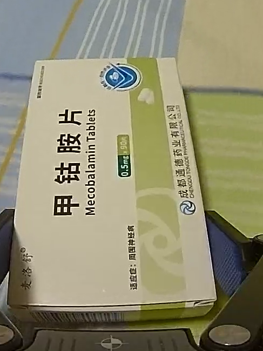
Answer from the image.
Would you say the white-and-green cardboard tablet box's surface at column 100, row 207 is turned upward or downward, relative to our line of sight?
up
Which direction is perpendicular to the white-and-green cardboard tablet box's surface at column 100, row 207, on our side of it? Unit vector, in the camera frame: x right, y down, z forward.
(-0.01, -0.53, -0.85)
